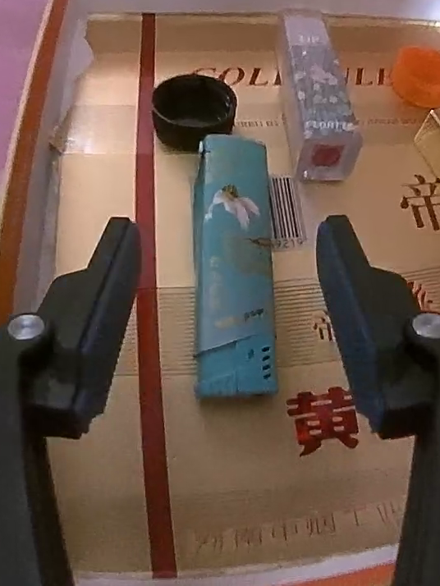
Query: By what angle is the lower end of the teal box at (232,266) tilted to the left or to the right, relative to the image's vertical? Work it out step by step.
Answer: Ends: lower (235,397); upper (229,134)
Result: right by 1°
